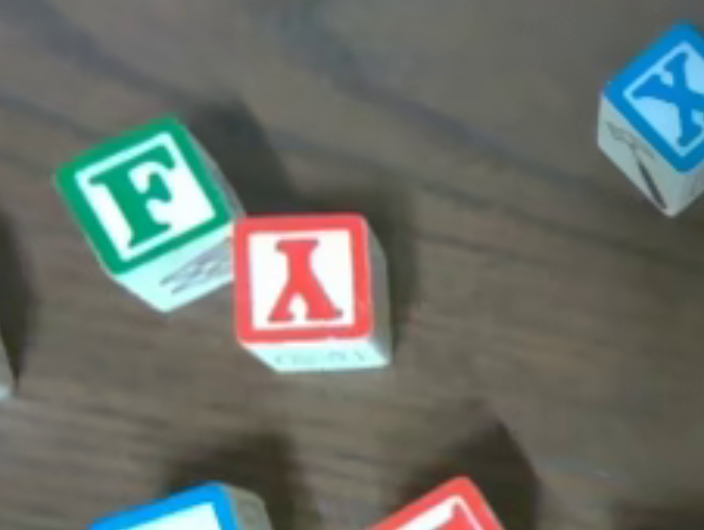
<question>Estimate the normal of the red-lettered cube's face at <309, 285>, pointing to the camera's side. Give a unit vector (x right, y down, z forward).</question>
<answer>[-0.17, -0.28, -0.95]</answer>
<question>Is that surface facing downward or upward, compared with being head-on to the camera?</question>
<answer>up</answer>
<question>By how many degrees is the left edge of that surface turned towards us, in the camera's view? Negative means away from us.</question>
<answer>-13</answer>
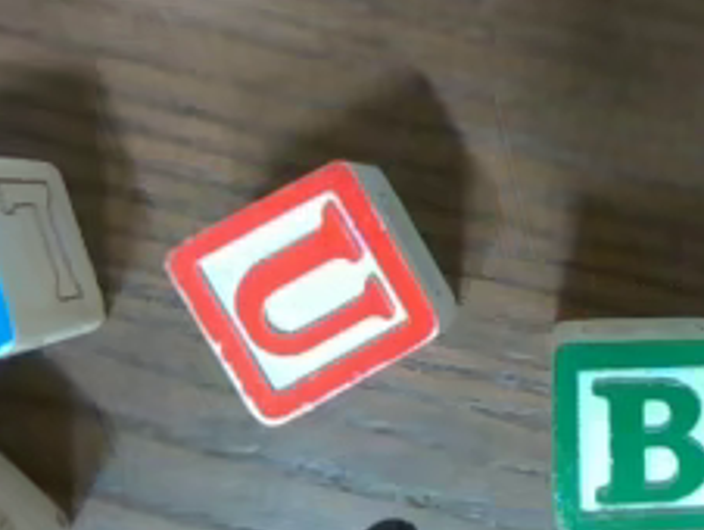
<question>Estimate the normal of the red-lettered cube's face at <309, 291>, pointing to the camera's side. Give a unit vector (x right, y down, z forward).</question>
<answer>[-0.19, 0.06, -0.98]</answer>
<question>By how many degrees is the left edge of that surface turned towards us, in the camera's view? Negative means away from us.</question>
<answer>-13</answer>
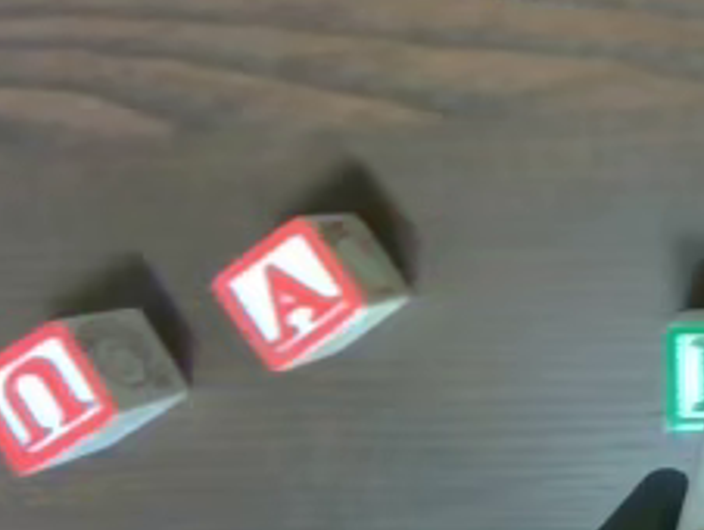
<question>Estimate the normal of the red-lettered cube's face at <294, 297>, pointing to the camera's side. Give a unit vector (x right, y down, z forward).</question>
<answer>[-0.42, 0.07, -0.90]</answer>
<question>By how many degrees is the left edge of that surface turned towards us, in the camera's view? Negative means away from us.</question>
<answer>-28</answer>
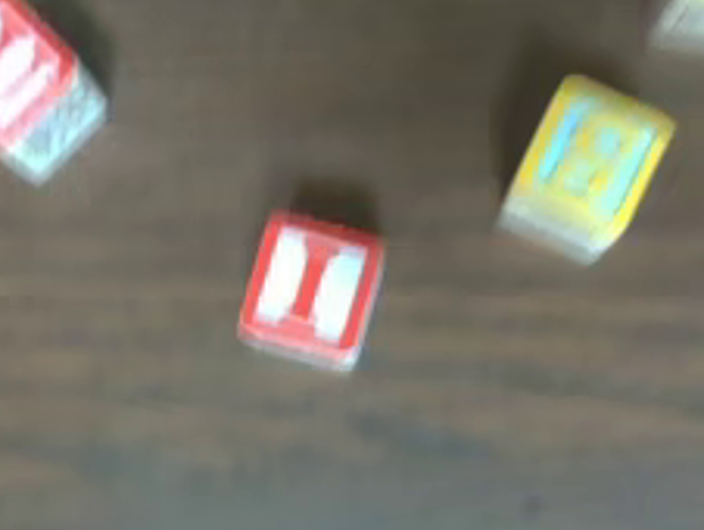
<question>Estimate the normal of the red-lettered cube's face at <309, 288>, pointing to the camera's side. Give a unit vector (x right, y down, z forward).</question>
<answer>[-0.08, -0.16, -0.98]</answer>
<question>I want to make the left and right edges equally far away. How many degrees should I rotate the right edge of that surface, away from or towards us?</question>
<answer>turn it 7 deg away from us</answer>
